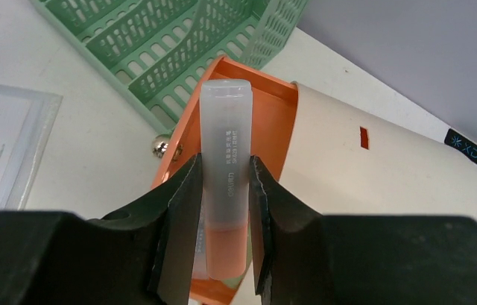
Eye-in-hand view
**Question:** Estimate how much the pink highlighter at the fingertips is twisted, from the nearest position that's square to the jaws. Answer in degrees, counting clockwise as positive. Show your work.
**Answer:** Ends: upper [227, 79]; lower [225, 279]
Axis, lower to upper (right, down, forward): [0.03, -0.92, -0.40]
Fingers: [0.01, -0.82, 0.57]
Result: 1

